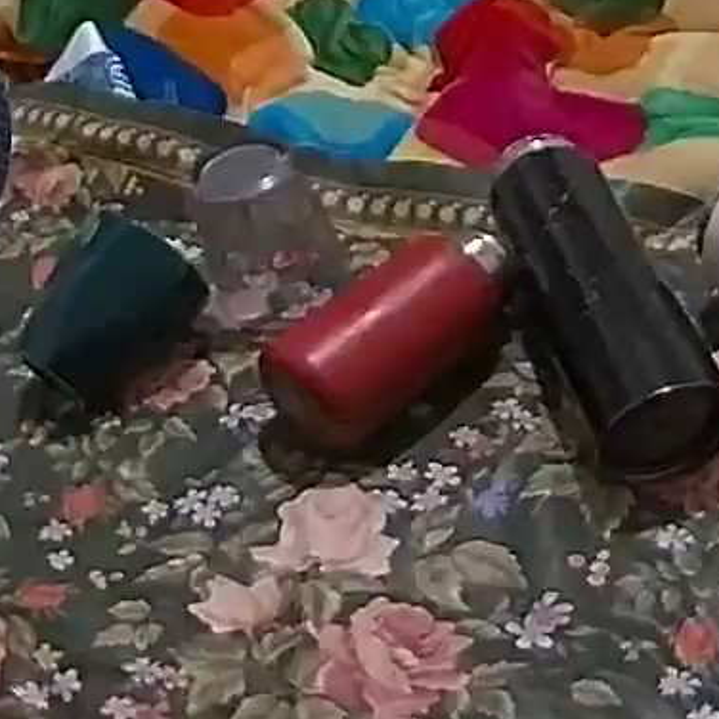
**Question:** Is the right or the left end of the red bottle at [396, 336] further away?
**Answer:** The right end.

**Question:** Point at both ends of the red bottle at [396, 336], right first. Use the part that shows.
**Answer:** [502, 243] and [288, 425]

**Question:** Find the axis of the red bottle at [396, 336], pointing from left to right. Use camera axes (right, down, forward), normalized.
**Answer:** (0.70, -0.61, 0.37)

